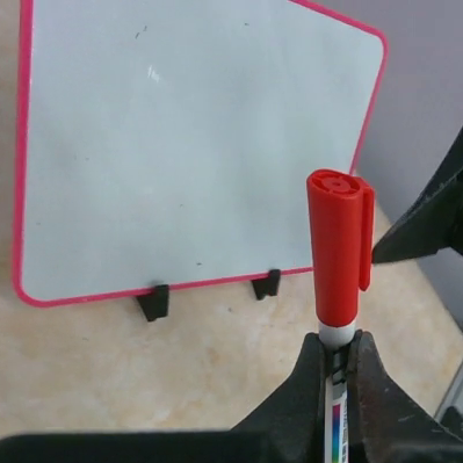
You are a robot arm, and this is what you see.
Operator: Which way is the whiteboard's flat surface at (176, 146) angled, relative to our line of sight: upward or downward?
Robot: Down
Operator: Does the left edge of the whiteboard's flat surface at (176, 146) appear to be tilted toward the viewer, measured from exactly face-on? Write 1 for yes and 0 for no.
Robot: 1
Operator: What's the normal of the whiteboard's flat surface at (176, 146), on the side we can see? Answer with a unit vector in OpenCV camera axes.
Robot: (0.55, 0.40, -0.73)
